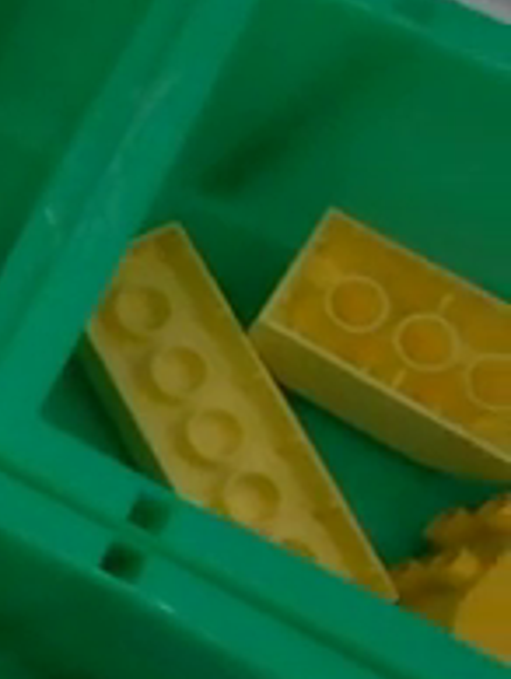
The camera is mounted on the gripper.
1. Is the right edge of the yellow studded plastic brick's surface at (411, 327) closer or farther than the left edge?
Farther
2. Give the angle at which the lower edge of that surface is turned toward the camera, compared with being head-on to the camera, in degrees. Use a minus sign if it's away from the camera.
18
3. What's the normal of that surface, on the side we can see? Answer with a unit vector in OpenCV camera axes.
(0.37, -0.27, -0.89)
